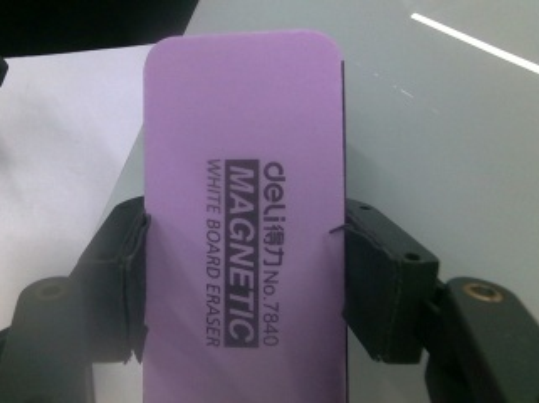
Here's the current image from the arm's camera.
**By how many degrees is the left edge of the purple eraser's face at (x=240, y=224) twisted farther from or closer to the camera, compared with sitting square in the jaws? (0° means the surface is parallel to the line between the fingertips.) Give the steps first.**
Normal (right, down, forward): (0.06, -0.01, -1.00)
Line between the fingertips: (0.98, 0.01, 0.17)
Result: Farther by 7°

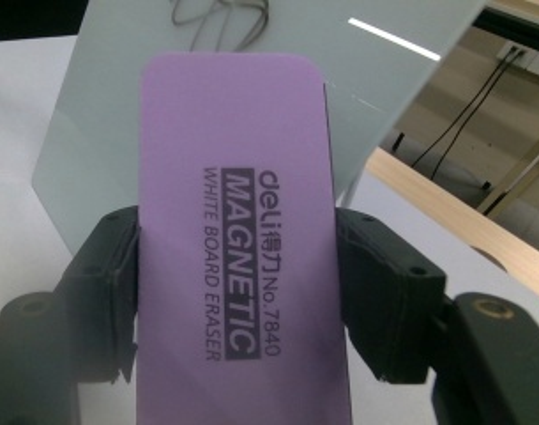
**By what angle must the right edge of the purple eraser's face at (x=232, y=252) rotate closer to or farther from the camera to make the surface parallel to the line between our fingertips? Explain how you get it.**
Normal (right, down, forward): (0.16, -0.13, -0.98)
Line between the fingertips: (0.98, 0.01, 0.18)
Result: Turn it farther from the camera by 1°

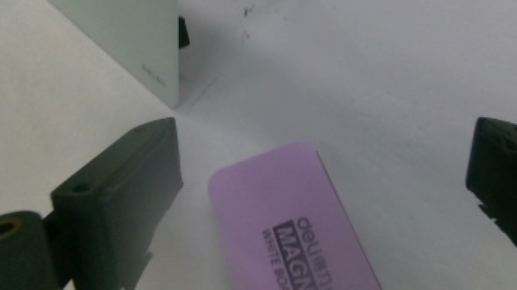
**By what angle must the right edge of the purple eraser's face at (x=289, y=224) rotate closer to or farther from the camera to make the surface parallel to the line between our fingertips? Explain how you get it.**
Normal (right, down, forward): (-0.14, -0.44, -0.89)
Line between the fingertips: (0.99, 0.01, -0.10)
Result: Turn it farther from the camera by 3°

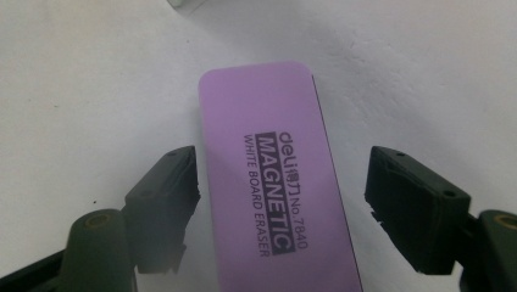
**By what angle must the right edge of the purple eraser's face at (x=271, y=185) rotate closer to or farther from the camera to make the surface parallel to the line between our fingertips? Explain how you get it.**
Normal (right, down, forward): (0.02, -0.26, -0.97)
Line between the fingertips: (1.00, 0.01, 0.01)
Result: Turn it closer to the camera by 1°

